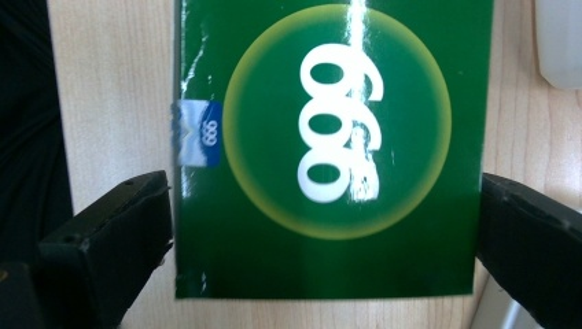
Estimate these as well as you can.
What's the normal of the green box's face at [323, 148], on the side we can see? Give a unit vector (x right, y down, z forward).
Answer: [0.06, 0.08, -0.99]
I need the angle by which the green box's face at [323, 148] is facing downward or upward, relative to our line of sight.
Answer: downward by 2°
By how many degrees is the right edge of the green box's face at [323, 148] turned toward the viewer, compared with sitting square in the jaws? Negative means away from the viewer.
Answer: -3
